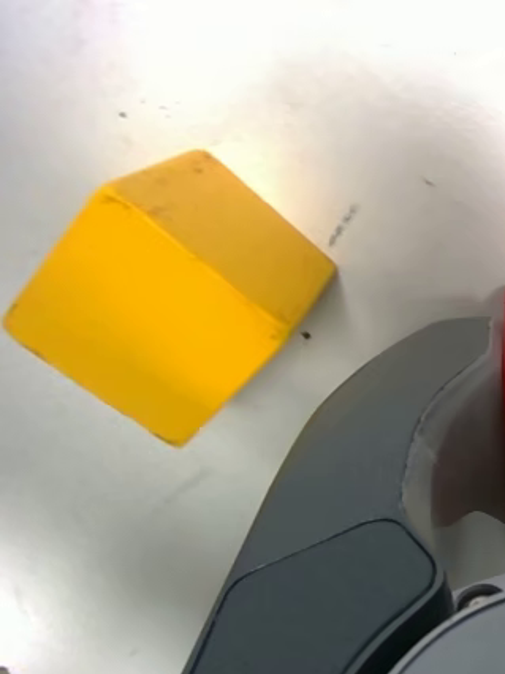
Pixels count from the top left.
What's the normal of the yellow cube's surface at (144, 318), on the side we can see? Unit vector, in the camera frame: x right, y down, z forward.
(-0.31, 0.41, -0.86)
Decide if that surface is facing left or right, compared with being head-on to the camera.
left
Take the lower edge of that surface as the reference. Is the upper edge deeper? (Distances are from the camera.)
no
